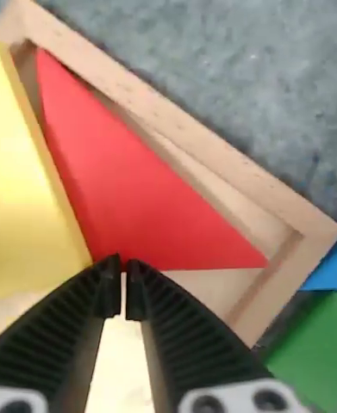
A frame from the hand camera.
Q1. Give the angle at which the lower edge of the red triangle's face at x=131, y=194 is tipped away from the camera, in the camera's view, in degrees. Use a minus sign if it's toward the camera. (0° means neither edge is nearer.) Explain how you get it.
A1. Normal (right, down, forward): [0.01, 0.21, -0.98]
Result: 10

